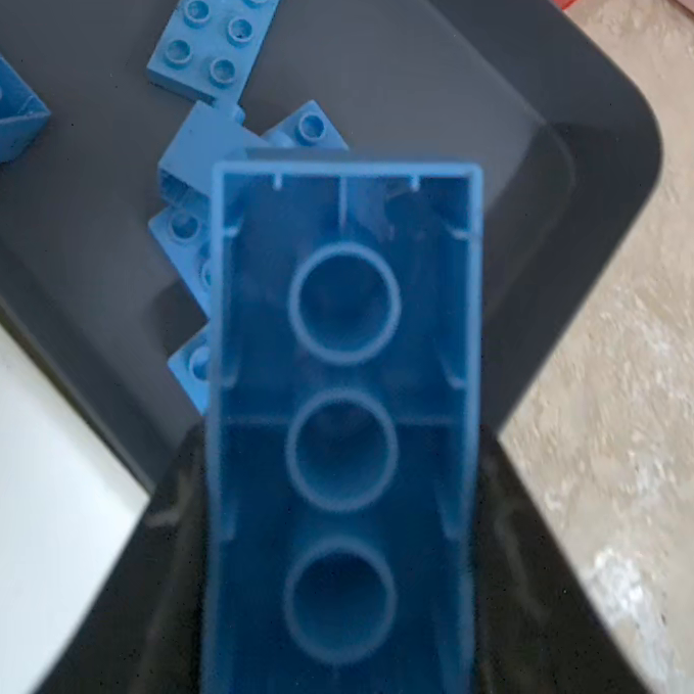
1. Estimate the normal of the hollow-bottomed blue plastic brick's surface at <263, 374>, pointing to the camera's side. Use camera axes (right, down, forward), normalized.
(0.03, 0.25, -0.97)
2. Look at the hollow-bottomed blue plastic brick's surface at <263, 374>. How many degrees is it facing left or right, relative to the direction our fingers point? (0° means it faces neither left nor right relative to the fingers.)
0 deg
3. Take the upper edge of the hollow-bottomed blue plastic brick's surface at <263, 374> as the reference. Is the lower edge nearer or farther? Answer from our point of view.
farther
